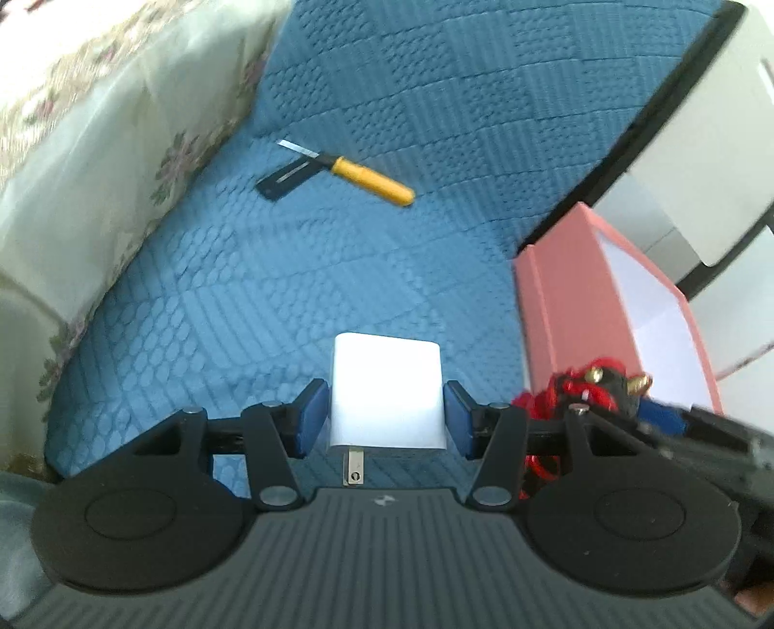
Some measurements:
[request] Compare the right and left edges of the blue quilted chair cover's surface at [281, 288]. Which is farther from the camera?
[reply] the right edge
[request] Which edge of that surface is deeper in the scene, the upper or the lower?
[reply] the upper edge
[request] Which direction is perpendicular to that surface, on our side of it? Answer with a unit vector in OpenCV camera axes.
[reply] (0.44, -0.46, -0.77)
